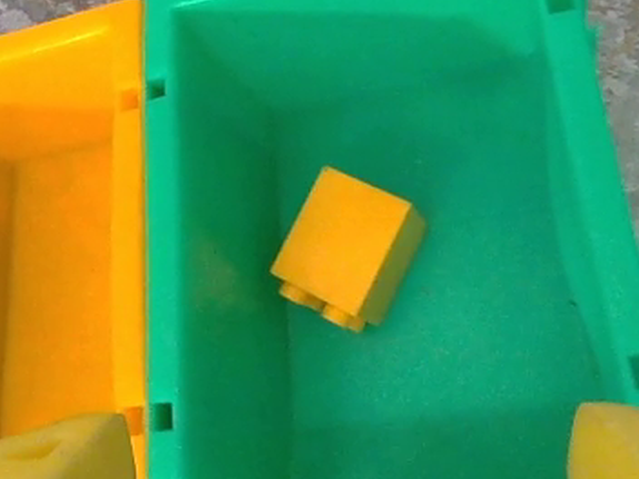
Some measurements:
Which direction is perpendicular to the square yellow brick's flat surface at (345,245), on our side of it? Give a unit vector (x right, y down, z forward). x=-0.27, y=-0.20, z=-0.94
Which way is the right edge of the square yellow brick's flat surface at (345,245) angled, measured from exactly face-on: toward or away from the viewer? toward
